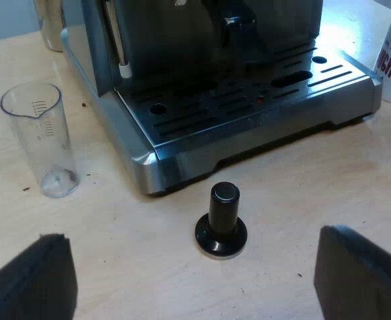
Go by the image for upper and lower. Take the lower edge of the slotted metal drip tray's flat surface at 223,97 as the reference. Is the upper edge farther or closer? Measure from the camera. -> farther
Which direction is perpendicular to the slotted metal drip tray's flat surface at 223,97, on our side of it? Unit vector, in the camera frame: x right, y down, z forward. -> (0.02, -0.72, -0.70)
